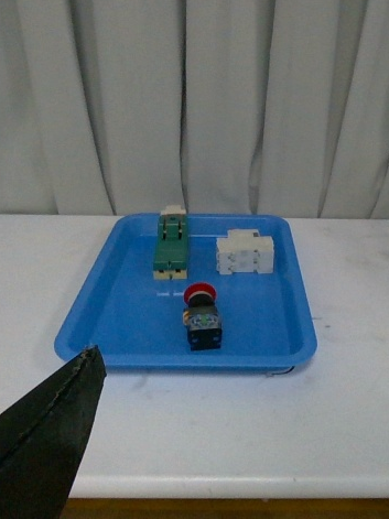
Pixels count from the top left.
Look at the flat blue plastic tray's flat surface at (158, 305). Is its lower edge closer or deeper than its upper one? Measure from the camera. Closer
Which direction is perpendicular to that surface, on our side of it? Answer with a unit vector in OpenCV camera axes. [-0.03, -0.85, -0.52]
